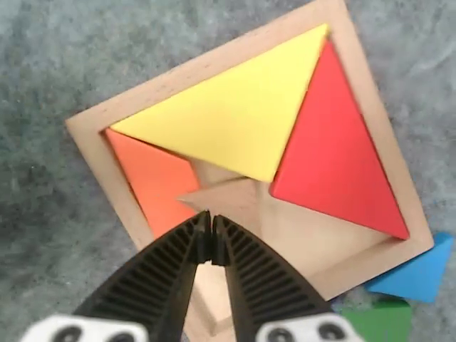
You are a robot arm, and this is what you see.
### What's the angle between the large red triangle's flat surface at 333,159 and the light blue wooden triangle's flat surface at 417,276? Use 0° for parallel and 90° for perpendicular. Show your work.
Normal (right, down, forward): (0.08, 0.16, -0.98)
Other normal: (0.02, 0.16, -0.99)
Result: 4 degrees

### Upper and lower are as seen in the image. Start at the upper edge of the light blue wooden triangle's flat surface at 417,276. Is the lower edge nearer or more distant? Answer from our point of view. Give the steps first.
Normal (right, down, forward): (0.02, 0.16, -0.99)
Result: more distant

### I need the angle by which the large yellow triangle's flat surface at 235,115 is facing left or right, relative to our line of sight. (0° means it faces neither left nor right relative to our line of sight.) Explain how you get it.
Normal (right, down, forward): (0.09, 0.16, -0.98)
Result: 6 degrees right

